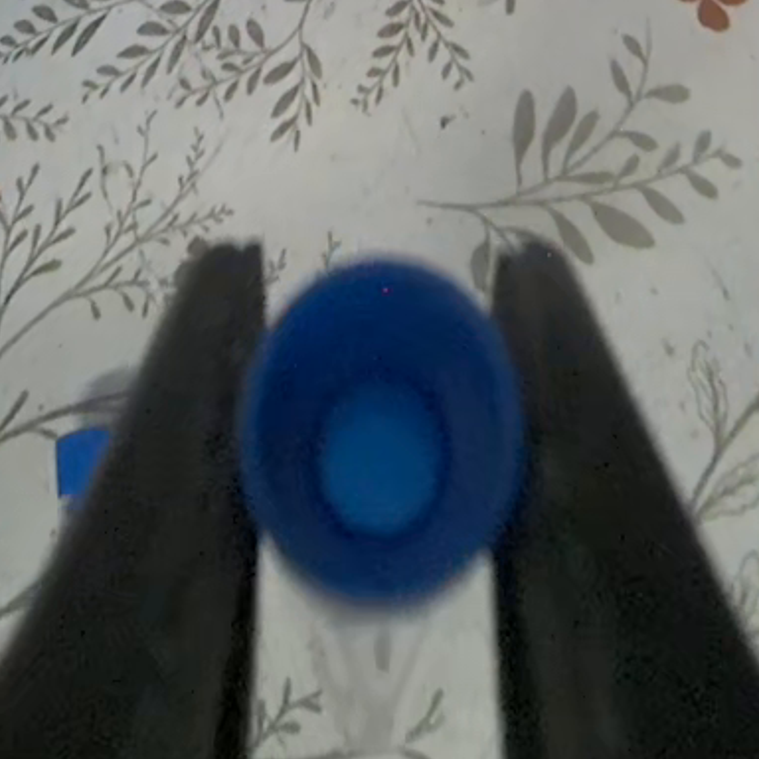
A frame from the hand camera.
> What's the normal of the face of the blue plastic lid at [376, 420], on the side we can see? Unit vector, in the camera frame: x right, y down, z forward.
[-0.04, -0.03, -1.00]
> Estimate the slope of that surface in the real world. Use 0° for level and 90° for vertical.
15 deg
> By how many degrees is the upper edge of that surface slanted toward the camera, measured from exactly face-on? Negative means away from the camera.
-1
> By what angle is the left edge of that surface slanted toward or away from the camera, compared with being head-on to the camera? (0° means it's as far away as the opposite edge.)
away by 2 deg
